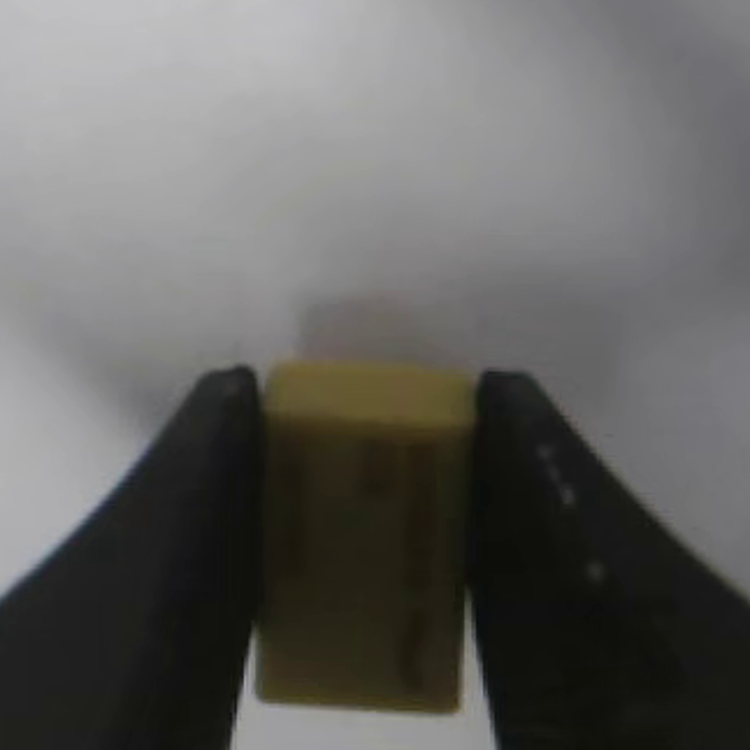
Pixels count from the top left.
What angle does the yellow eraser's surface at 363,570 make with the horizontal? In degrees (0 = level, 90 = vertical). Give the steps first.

Normal (right, down, forward): x=-0.01, y=0.42, z=-0.91
Up: x=-0.06, y=0.44, z=-0.90
Result: 3 deg

